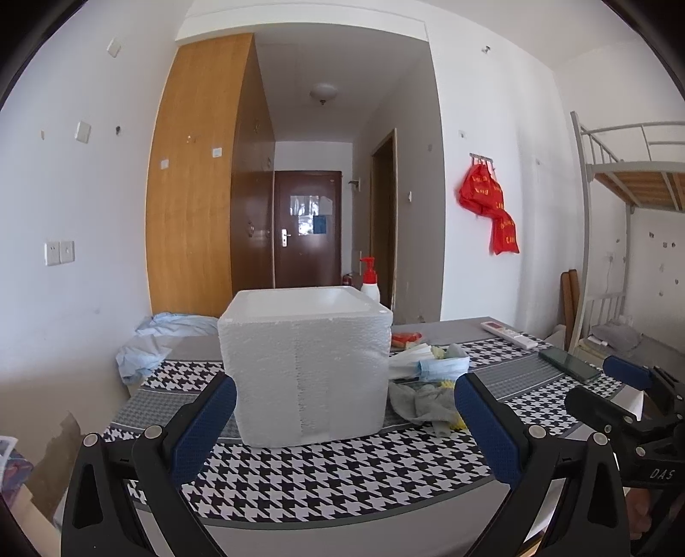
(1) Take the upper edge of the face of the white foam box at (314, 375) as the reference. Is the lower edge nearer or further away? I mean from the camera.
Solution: further away
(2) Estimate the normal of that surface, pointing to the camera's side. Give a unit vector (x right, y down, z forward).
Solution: [0.17, 0.13, -0.98]
